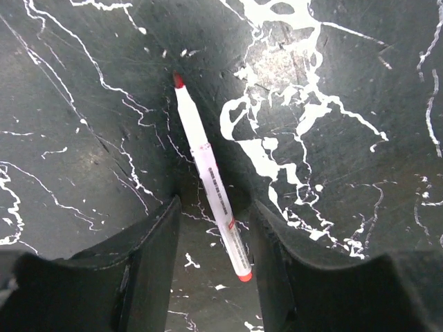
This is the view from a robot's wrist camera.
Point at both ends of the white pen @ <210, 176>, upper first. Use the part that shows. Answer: <174, 72> and <247, 281>
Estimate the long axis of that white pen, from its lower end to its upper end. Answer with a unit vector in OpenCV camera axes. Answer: x=-0.26, y=-0.83, z=-0.49
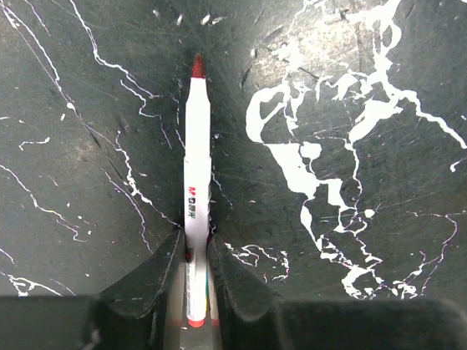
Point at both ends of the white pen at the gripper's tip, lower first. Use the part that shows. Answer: <194, 327> and <199, 54>
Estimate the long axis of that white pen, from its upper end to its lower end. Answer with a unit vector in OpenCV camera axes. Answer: x=-0.07, y=0.87, z=0.49
